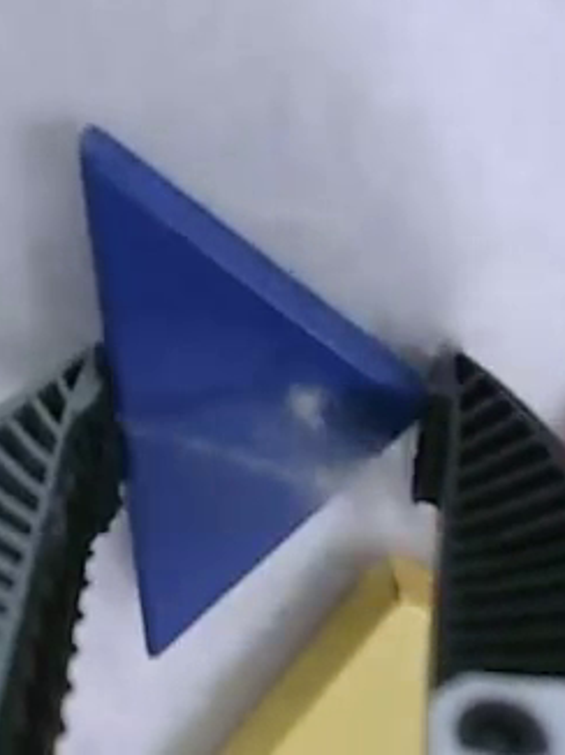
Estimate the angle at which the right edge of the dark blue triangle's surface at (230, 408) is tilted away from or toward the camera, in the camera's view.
0 deg

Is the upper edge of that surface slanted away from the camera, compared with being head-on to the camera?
no

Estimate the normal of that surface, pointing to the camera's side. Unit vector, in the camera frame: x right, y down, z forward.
x=0.05, y=0.55, z=-0.83

